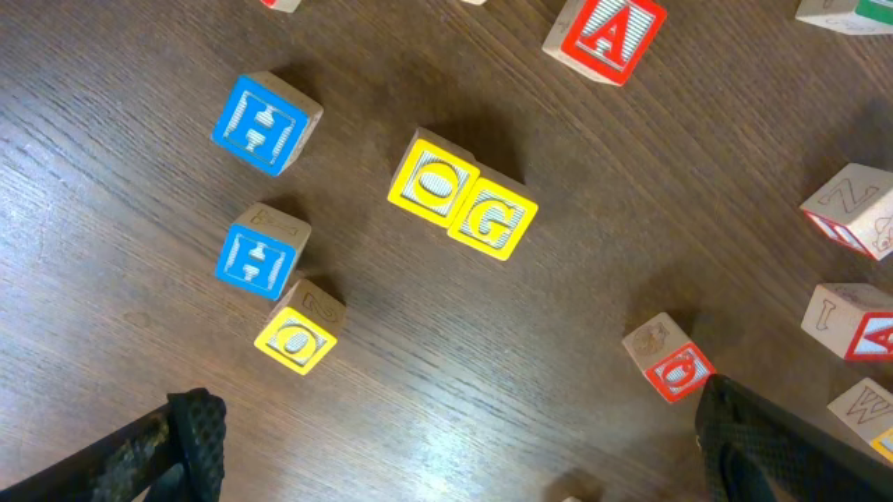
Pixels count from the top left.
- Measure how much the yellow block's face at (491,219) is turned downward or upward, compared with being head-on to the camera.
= 22° down.
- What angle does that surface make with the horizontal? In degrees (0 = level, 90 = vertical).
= 3°.
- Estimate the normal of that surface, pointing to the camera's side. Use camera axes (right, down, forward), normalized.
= (0.03, 0.44, -0.90)
